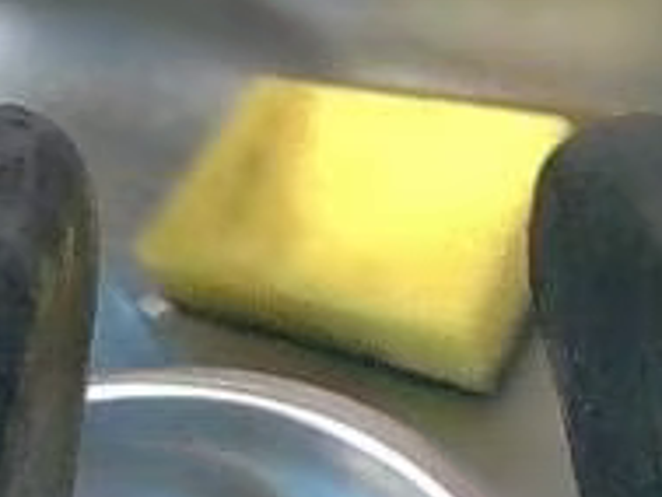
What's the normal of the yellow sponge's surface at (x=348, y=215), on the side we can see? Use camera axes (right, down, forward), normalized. x=-0.26, y=-0.53, z=-0.81
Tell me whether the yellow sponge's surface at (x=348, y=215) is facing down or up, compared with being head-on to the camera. Up
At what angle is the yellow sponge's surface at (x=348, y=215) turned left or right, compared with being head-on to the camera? Left by 17 degrees
